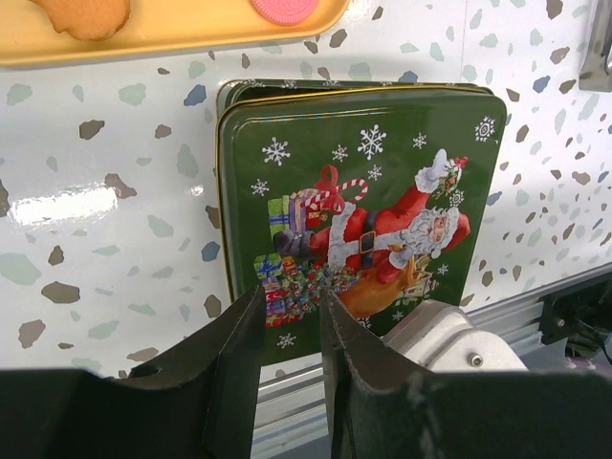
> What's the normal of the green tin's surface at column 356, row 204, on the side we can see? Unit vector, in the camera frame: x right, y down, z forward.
x=0.35, y=0.42, z=-0.84
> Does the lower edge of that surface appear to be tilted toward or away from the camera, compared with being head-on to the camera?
Away from the camera.
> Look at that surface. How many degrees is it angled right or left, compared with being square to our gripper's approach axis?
Right by 22°.
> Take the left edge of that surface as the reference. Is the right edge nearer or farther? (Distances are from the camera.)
Farther.
